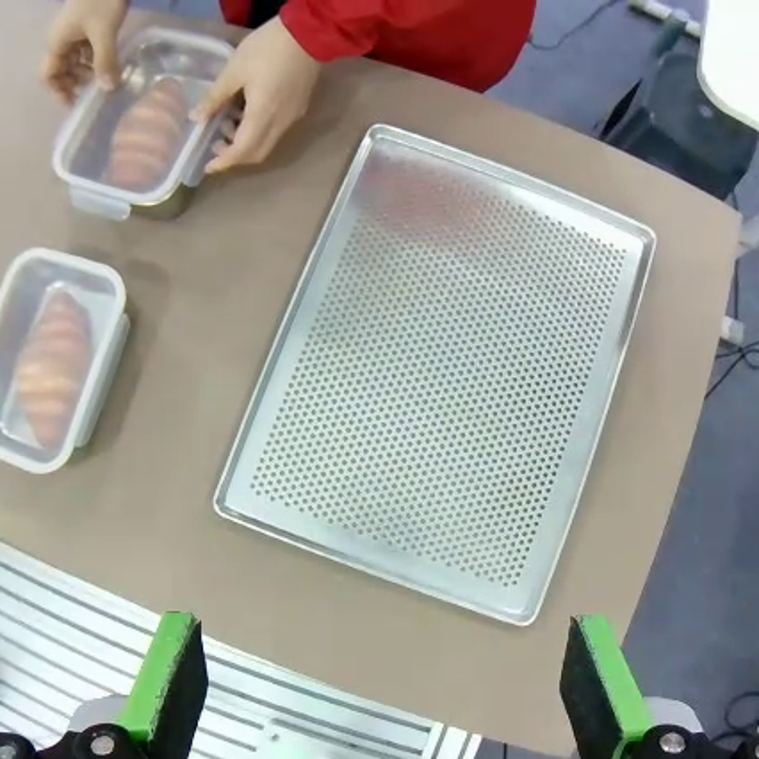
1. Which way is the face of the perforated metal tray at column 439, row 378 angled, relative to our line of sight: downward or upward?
Upward
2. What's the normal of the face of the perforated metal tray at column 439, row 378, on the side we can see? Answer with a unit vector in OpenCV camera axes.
(0.01, -0.17, -0.99)
